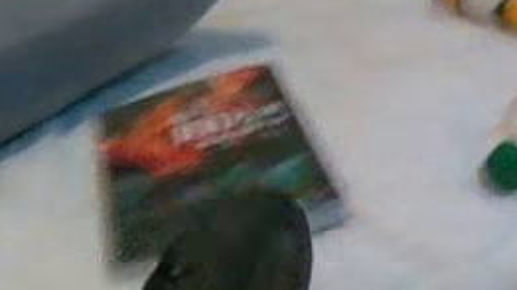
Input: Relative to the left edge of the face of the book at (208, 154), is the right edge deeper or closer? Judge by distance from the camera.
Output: closer
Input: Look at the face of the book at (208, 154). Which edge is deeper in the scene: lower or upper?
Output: upper
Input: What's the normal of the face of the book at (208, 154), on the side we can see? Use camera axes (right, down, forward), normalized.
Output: (-0.23, -0.81, -0.53)
